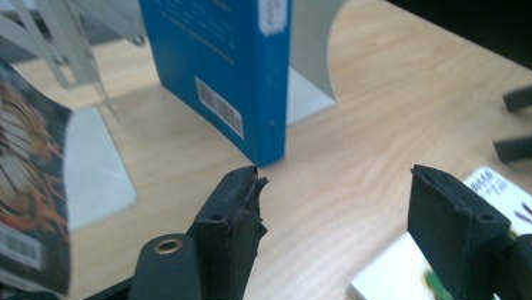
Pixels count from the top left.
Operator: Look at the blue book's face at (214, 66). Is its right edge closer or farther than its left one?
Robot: Closer
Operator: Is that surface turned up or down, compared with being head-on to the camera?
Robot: Down
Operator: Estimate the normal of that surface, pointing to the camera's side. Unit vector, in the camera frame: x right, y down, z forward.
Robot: (-0.76, 0.46, -0.45)
